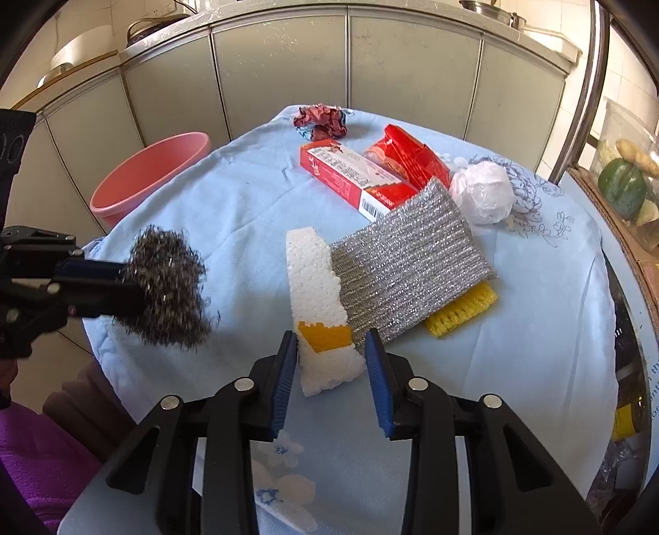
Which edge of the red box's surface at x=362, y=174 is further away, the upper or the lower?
the upper edge
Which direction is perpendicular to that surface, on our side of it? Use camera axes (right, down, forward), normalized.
[-0.01, -0.60, -0.80]
